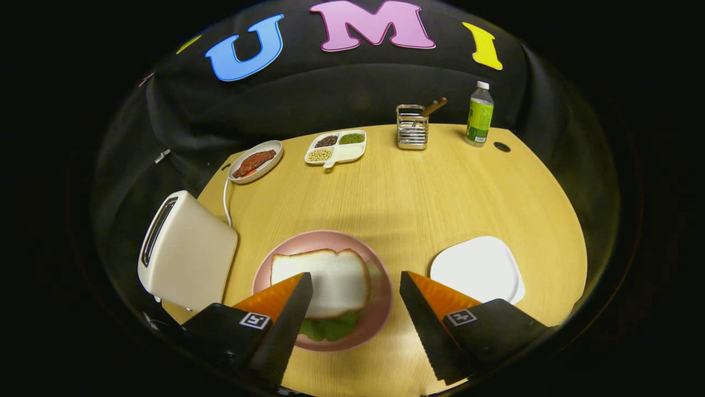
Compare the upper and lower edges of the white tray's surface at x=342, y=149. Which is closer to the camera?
lower

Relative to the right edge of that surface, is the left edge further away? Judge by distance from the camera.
yes

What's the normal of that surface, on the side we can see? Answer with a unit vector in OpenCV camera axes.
(-0.20, -0.62, -0.76)

